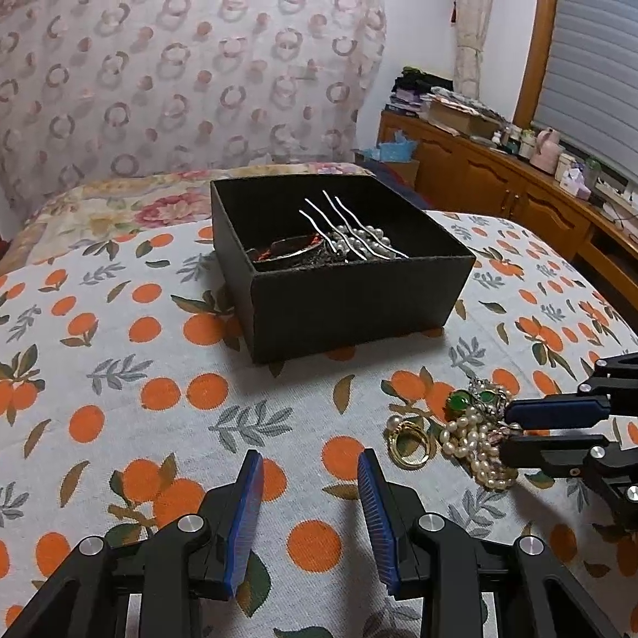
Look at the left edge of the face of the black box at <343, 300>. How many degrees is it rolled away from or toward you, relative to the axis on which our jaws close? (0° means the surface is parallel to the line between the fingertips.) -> 21° toward.
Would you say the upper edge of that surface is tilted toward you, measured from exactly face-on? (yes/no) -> Yes.
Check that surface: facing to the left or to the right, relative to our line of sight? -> Right.
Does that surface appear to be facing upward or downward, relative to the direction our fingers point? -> Down.
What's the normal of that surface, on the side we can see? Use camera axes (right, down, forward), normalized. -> (0.38, 0.66, -0.66)
